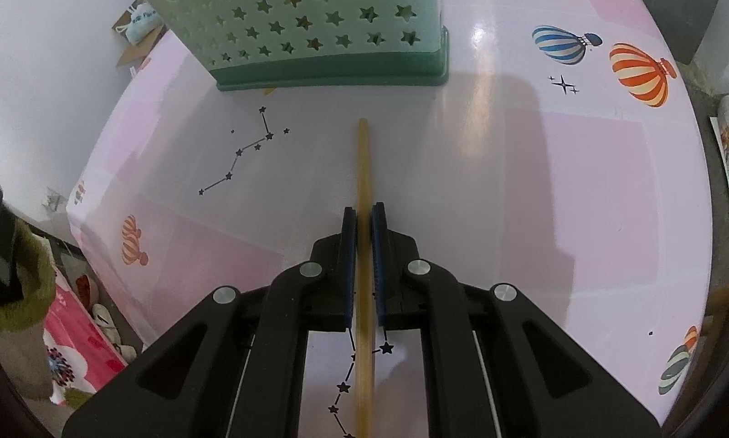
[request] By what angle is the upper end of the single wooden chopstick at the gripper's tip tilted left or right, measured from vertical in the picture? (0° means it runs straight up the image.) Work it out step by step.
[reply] Ends: upper (x=362, y=118); lower (x=366, y=437)
Result: 1° left
